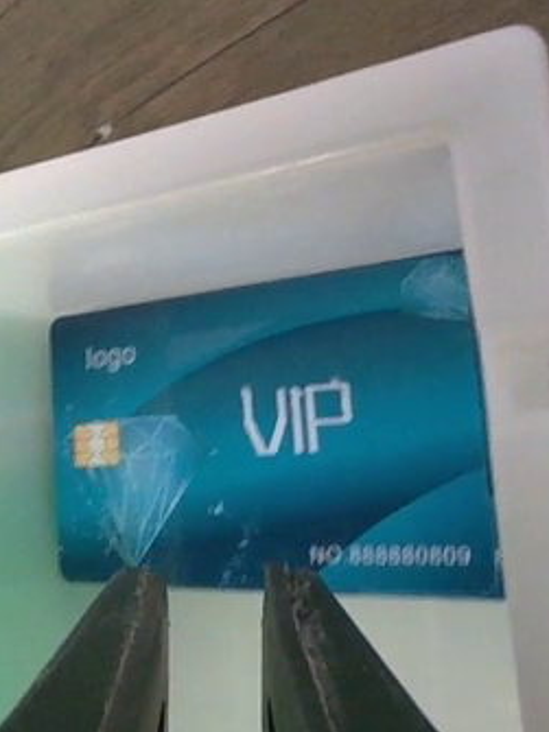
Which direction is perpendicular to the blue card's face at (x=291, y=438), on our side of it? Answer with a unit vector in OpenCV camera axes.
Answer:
(-0.38, -0.02, -0.93)
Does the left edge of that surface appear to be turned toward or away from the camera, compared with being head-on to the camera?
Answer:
away
